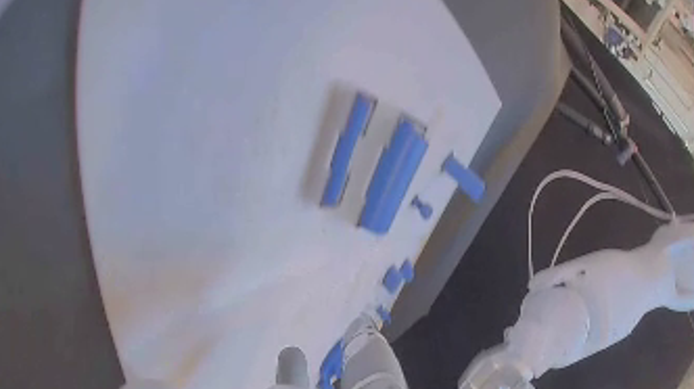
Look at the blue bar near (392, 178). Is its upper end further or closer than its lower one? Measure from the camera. Closer.
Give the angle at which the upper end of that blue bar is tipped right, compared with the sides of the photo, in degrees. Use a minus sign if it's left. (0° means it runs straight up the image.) 23
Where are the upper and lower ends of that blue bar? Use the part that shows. (416, 124) and (371, 230)
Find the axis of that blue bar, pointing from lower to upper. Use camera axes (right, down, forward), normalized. (0.35, -0.86, -0.37)
